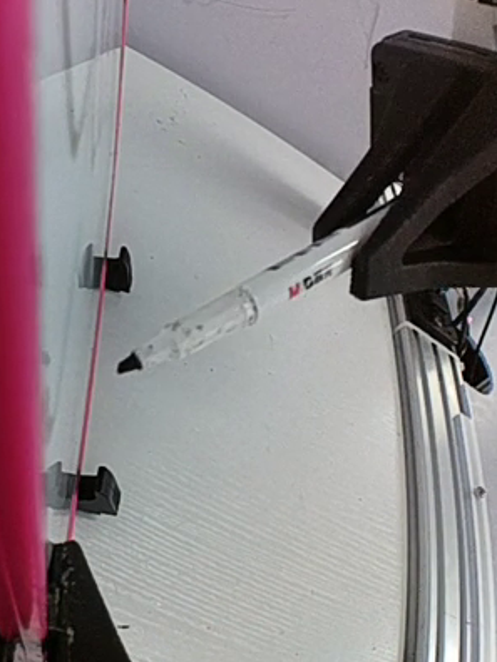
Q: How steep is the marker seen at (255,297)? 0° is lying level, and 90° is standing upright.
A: 26°.
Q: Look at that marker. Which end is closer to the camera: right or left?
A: The left end.
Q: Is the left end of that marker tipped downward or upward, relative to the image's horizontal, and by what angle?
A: Downward by 30°.
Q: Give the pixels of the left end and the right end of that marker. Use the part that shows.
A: (118,372) and (389,217)
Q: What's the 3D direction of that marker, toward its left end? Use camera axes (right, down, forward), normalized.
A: (-0.78, 0.44, -0.45)
